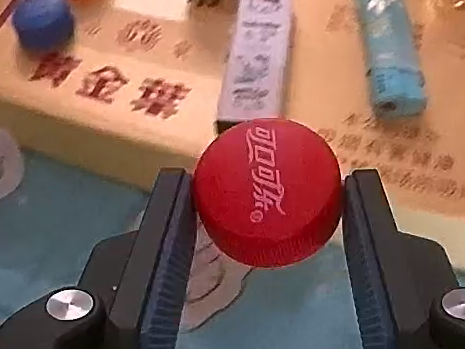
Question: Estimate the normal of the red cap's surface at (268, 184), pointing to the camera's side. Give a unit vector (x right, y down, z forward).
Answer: x=-0.10, y=-0.43, z=-0.90

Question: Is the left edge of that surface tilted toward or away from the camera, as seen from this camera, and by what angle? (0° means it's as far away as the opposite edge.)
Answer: 4 degrees away.

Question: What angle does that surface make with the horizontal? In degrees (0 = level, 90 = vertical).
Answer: 11 degrees.

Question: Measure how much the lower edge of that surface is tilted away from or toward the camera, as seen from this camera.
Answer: 25 degrees toward.

